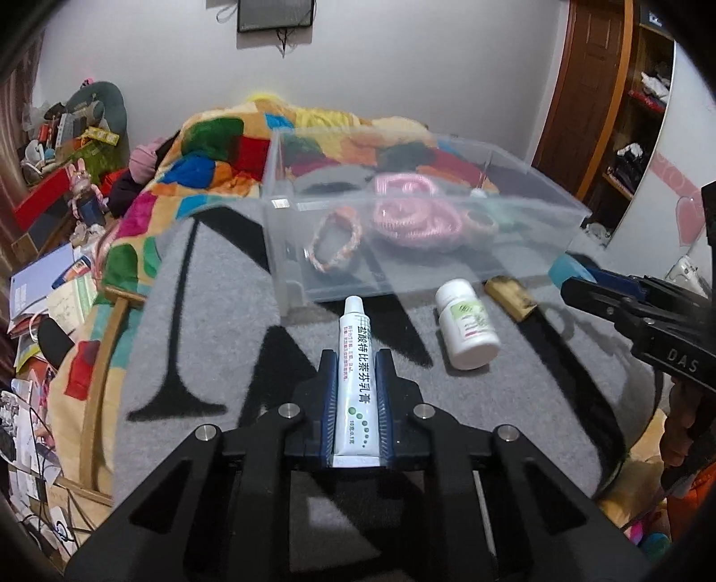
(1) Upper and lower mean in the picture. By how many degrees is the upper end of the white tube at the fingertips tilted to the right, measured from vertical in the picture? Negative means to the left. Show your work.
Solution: Ends: upper <354, 296>; lower <358, 466>
Result: -1
